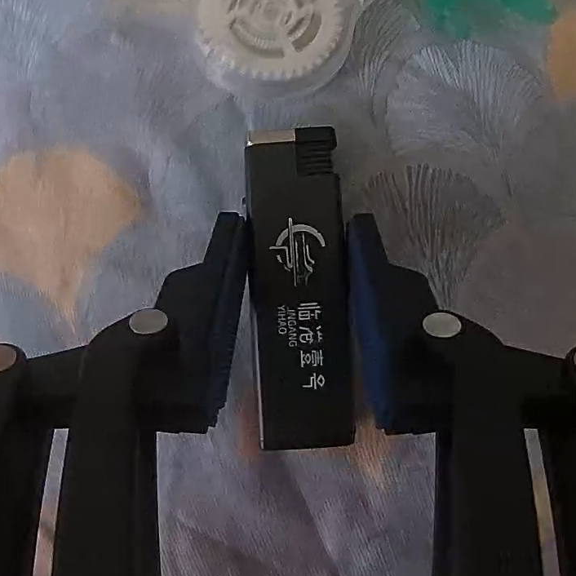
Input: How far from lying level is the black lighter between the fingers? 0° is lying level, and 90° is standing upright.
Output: 1 deg
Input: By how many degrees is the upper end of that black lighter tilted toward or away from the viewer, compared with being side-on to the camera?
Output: 2 deg away
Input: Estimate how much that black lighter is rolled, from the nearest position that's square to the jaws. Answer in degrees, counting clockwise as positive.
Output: -4
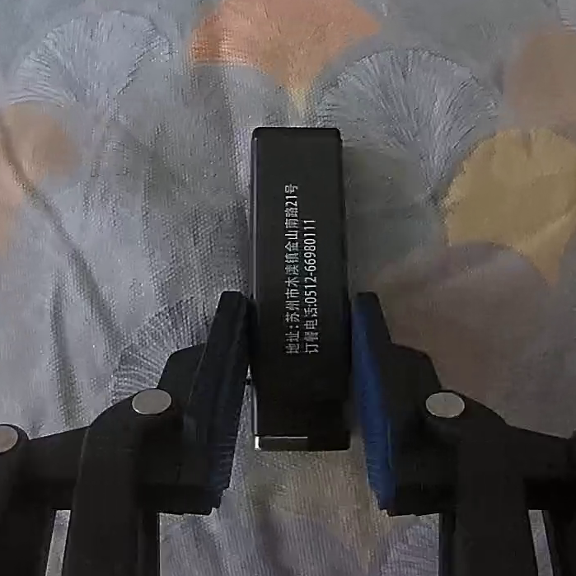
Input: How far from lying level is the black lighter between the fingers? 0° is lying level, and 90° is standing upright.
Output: 1 deg
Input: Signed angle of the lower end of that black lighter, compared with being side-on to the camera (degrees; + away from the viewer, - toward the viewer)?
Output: -5
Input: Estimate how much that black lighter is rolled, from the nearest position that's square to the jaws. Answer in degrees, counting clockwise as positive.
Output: -1
